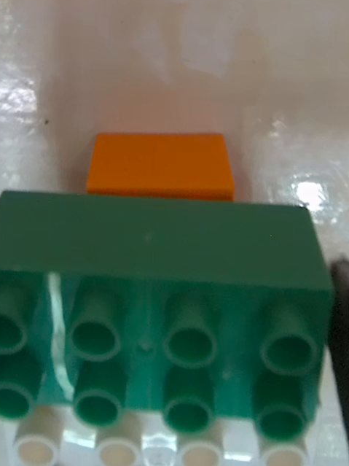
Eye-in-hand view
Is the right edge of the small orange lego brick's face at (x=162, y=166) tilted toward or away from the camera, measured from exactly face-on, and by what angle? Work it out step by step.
Normal (right, down, forward): [0.06, -0.70, -0.71]
Result: away by 4 deg

